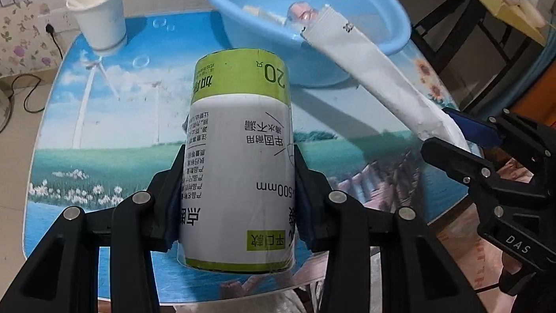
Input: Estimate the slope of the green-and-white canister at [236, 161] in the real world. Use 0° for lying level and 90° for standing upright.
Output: 9°
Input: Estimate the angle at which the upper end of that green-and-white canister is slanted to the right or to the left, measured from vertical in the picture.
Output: To the right by 2°
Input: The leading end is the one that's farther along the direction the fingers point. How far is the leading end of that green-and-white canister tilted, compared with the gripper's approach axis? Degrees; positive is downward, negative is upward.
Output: -45
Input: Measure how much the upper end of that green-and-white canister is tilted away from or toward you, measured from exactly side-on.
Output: Away from me by 16°
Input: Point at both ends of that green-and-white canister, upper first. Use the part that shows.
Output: [241, 48] and [231, 273]
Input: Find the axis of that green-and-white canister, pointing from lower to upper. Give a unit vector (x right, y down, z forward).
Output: [-0.02, -0.97, 0.25]
